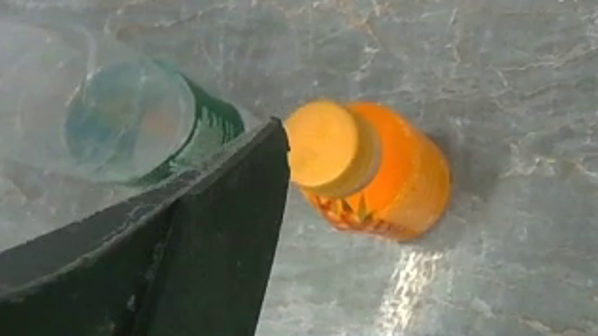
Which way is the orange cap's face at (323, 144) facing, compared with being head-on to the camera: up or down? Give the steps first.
Normal (right, down, forward): [-0.41, -0.18, -0.89]
Result: Up.

